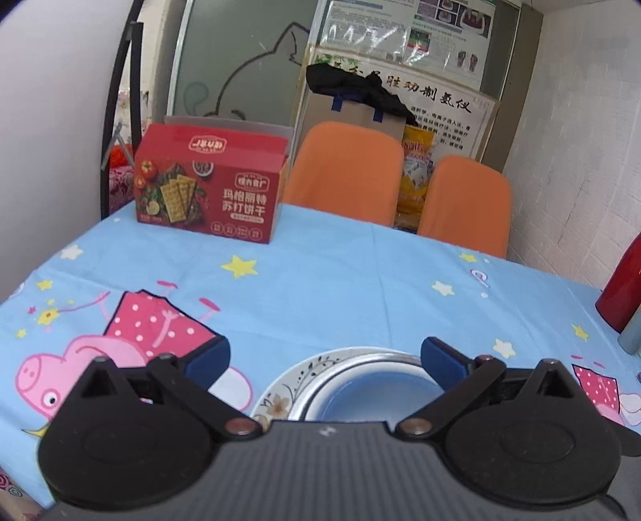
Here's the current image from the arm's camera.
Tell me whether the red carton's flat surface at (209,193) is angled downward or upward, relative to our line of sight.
Downward.
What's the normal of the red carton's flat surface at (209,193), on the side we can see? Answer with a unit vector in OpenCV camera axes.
(-0.01, 0.50, -0.87)
